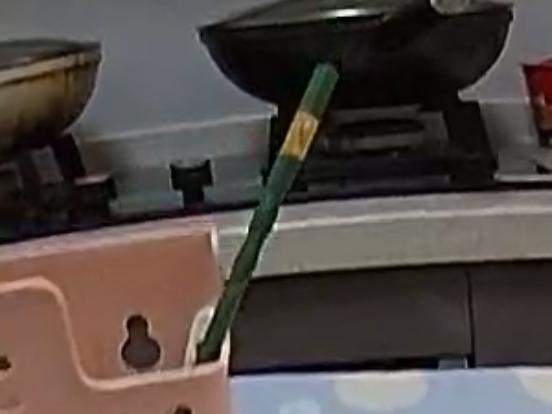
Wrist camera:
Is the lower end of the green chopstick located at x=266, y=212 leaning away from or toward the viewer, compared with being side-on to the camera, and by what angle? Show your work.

Ends: lower x=202, y=365; upper x=332, y=61
Axis, upper to lower (right, down, forward): [-0.38, 0.92, -0.10]
Result: 5 degrees toward

